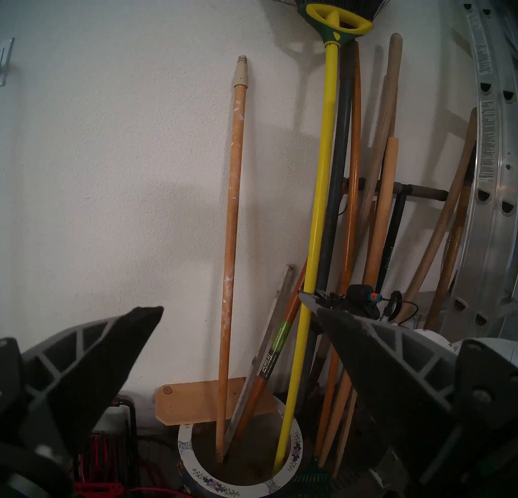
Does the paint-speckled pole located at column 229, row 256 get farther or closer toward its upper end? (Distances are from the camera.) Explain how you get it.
Ends: upper column 242, row 55; lower column 219, row 462
Axis, lower to upper (right, down, forward): (0.08, -0.98, -0.17)
Result: Closer

